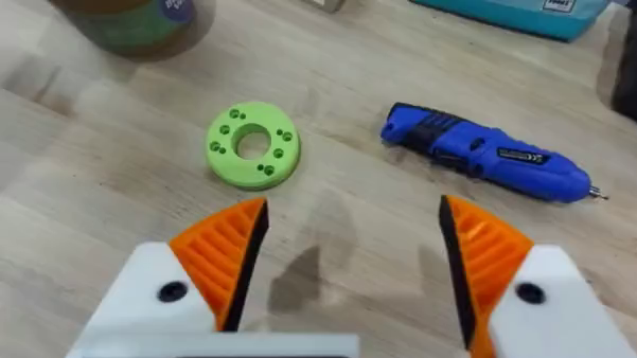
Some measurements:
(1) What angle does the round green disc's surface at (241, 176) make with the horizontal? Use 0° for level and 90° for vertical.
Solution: 0°
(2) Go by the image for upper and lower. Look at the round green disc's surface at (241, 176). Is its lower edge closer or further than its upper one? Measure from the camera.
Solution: closer
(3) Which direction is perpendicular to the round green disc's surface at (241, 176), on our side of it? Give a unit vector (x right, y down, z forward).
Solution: [0.00, -0.30, -0.95]
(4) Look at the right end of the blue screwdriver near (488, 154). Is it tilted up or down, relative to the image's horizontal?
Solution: down
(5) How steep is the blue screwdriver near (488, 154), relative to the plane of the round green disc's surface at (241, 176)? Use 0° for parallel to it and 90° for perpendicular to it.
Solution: 2°
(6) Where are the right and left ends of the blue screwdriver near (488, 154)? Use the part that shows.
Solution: (607, 198) and (387, 118)
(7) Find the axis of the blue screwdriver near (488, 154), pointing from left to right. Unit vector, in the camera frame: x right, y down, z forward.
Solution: [0.92, 0.35, -0.14]
